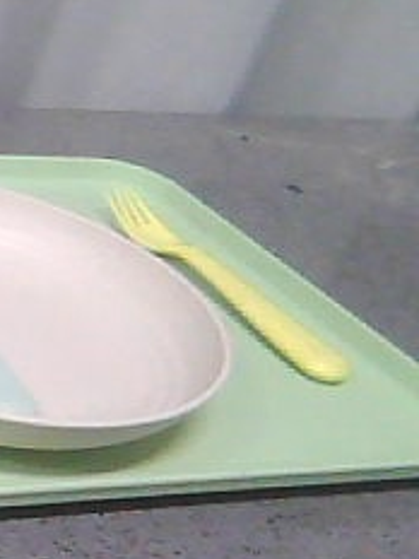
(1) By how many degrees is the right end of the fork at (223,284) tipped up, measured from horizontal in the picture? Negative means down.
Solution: -38
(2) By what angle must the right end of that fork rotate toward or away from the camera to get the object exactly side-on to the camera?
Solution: Turn it 41 deg away from the camera.
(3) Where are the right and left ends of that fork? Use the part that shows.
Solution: (345,377) and (109,196)
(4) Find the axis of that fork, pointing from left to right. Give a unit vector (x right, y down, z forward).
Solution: [0.57, 0.50, -0.65]
